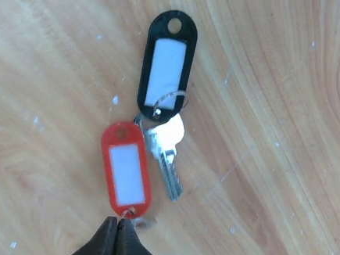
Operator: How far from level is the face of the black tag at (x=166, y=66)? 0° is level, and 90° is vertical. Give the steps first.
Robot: Normal (right, down, forward): x=0.15, y=0.20, z=-0.97
Up: x=0.18, y=0.25, z=-0.95
Result: 4°.
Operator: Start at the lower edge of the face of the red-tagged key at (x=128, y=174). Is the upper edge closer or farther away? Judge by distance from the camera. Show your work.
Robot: Normal (right, down, forward): x=0.14, y=0.17, z=-0.98
Result: Closer.
